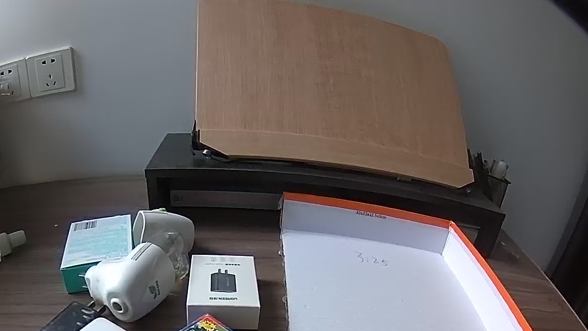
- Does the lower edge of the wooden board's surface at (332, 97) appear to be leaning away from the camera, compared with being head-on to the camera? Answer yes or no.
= no
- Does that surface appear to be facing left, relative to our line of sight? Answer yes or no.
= no
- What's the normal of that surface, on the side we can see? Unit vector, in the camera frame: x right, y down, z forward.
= [0.19, -0.28, -0.94]
